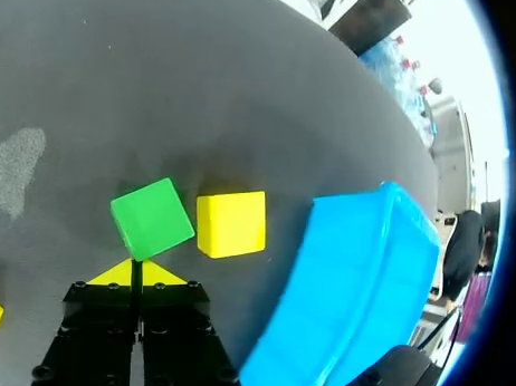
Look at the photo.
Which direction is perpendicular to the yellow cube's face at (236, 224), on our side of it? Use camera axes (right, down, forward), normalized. [0.44, 0.04, -0.90]
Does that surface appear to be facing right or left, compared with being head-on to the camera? Right
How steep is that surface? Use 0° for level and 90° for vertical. 4 degrees
